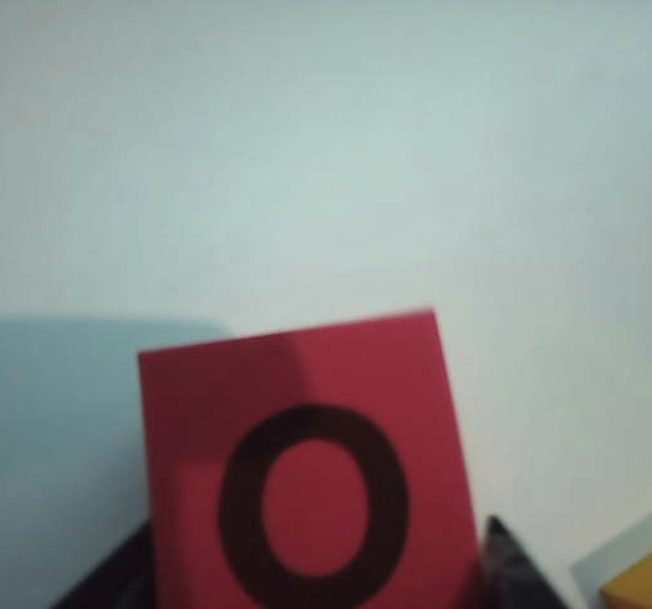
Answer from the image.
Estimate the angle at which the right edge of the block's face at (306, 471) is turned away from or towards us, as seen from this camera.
Towards us by 2 degrees.
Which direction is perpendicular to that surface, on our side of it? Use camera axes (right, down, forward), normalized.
[-0.01, -0.18, -0.98]
